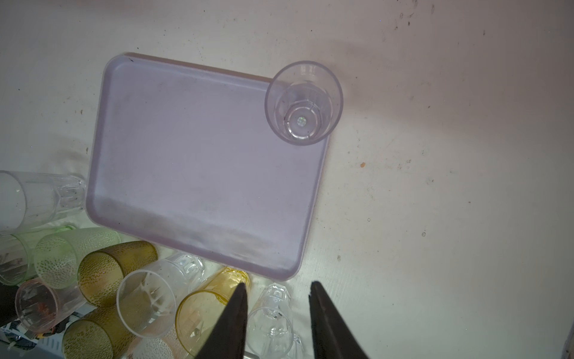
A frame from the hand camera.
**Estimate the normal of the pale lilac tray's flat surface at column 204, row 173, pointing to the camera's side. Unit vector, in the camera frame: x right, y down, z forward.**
x=-0.08, y=0.04, z=-1.00

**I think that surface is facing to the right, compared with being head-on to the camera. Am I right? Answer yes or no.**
No.

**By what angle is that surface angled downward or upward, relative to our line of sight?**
1° down.

